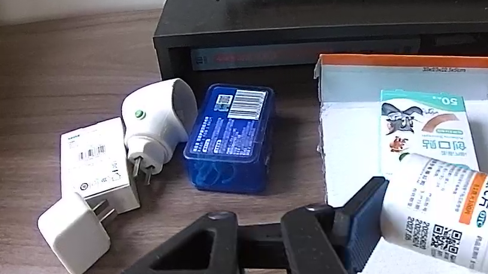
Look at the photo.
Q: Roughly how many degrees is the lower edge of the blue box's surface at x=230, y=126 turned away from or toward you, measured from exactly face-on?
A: 49° toward me
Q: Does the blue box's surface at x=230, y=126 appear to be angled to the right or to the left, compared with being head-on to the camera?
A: to the left
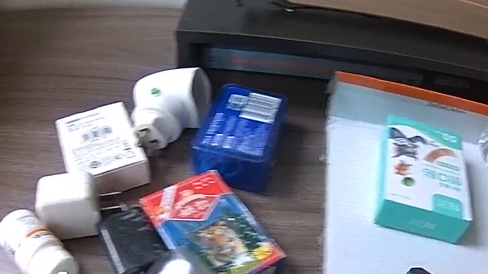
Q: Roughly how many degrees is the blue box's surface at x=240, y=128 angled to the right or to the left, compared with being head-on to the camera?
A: 5° to the right
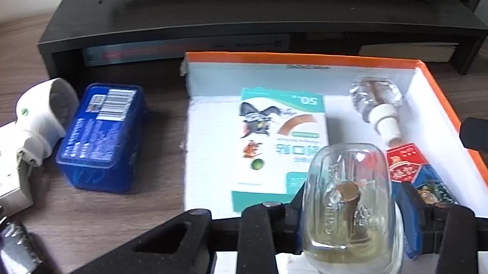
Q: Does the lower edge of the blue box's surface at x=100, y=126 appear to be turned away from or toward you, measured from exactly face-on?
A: toward me
